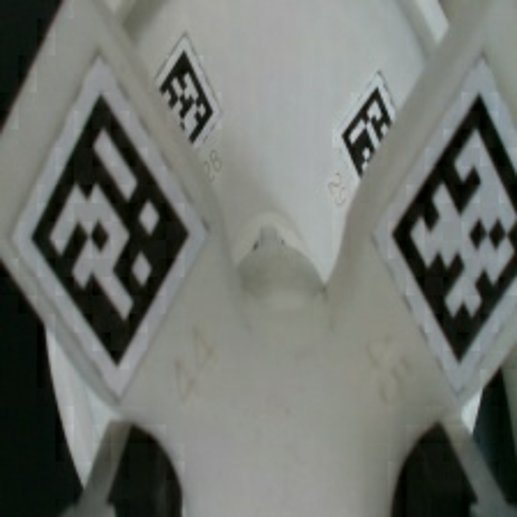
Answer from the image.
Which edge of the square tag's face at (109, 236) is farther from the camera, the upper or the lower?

the lower edge

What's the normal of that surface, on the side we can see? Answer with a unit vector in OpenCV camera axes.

x=0.06, y=0.34, z=-0.94

